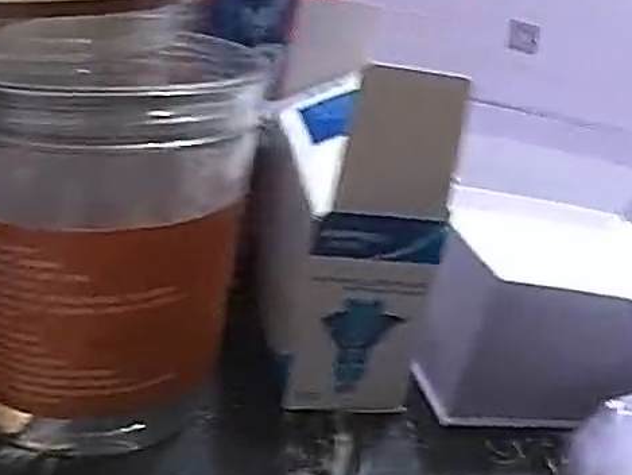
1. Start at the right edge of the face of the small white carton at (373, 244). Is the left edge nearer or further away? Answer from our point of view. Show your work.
Normal (right, down, forward): x=0.18, y=0.45, z=-0.88
Result: nearer
